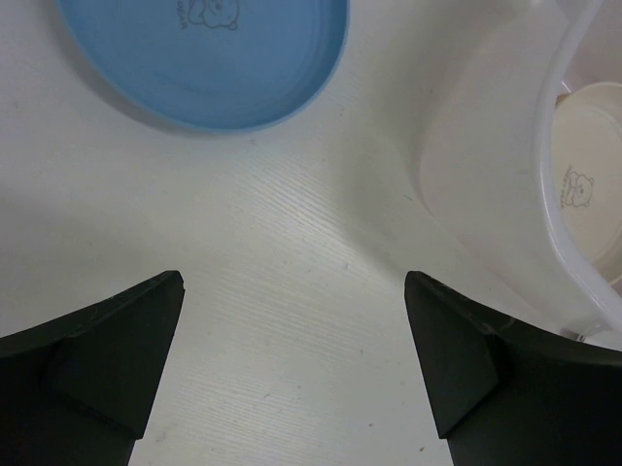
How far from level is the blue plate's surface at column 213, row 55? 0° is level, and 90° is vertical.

2 degrees.

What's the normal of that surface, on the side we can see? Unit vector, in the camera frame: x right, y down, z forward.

(0.33, 0.03, -0.94)

